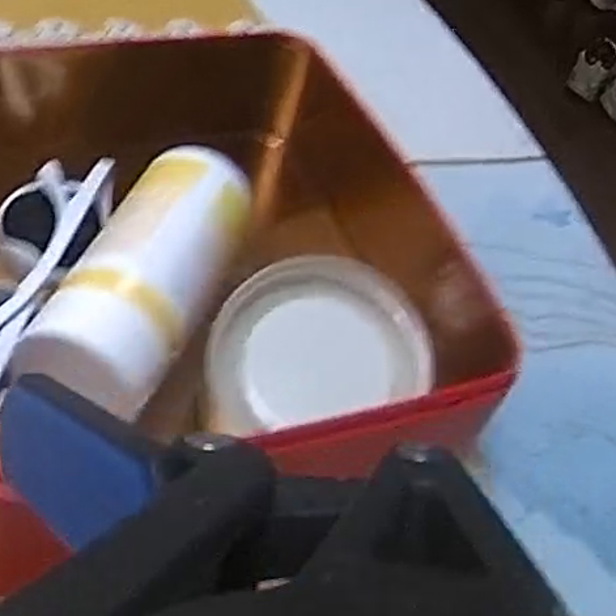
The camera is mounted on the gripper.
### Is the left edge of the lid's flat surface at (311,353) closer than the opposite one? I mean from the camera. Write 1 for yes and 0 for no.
1

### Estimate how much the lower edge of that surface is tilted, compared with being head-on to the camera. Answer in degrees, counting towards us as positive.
29

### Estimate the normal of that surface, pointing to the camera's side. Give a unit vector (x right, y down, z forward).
x=0.18, y=-0.51, z=-0.84

